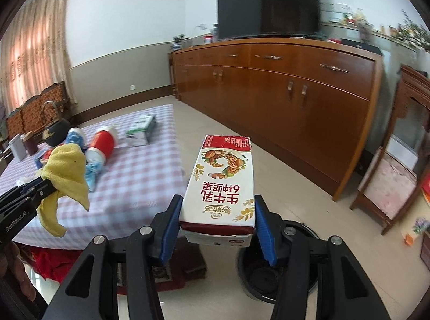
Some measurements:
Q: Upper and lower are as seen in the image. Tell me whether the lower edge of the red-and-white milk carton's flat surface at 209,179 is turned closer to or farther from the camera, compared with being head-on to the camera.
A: closer
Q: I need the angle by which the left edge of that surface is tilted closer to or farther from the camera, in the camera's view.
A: 5 degrees farther
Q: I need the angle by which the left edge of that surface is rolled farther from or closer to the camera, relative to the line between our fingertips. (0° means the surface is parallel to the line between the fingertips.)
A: 2 degrees farther
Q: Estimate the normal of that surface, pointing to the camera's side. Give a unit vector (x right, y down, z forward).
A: [-0.04, -0.78, -0.63]
